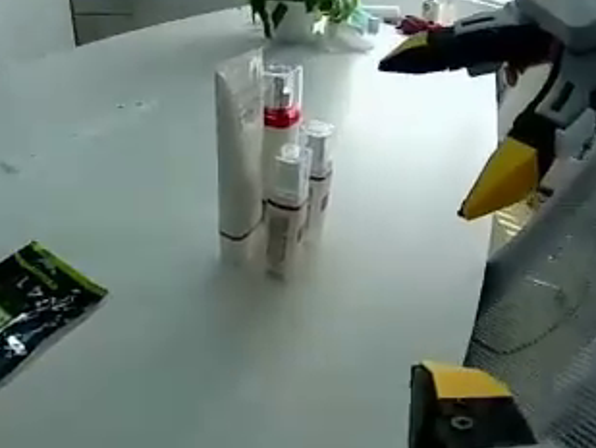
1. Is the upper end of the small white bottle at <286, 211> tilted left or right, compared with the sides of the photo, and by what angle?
right by 6°
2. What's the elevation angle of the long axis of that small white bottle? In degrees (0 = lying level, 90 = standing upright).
86°
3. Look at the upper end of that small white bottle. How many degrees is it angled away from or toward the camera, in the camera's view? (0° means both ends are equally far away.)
toward by 33°
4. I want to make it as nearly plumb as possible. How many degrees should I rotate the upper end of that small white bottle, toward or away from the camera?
turn it toward the camera by 4°
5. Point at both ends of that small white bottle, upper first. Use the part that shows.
<292, 145> and <278, 277>
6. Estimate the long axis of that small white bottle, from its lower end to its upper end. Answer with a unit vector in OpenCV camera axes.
(0.10, -0.82, -0.56)
